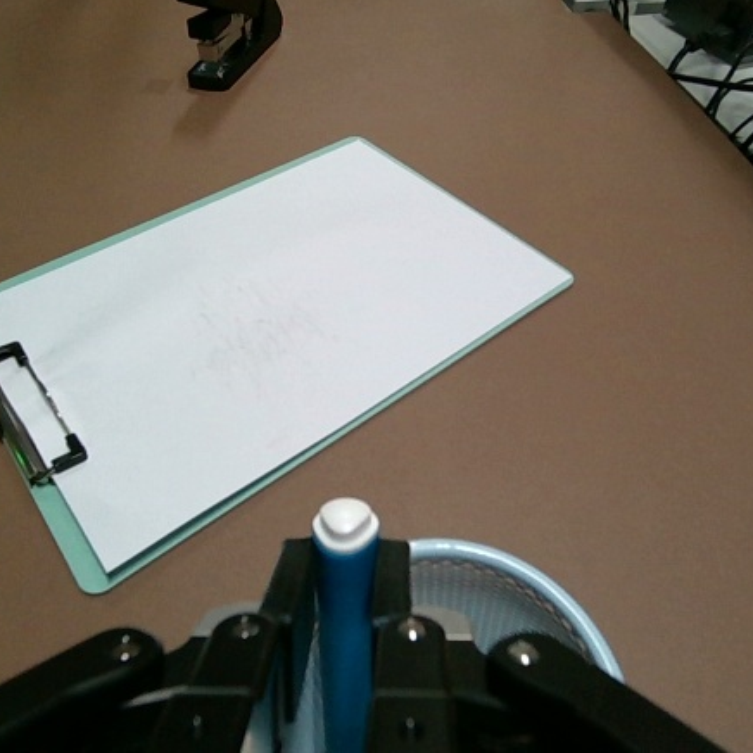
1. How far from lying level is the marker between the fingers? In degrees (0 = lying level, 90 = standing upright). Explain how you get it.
Ends: upper (344, 498); lower (343, 752)
Axis, lower to upper (right, down, forward): x=0.01, y=-0.98, z=-0.18
Up: x=-0.01, y=-0.65, z=-0.76
Result: 51 deg
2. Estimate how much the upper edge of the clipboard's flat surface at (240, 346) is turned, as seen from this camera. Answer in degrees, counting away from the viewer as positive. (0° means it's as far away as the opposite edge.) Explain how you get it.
Normal (right, down, forward): x=-0.01, y=-0.66, z=-0.75
Result: 44
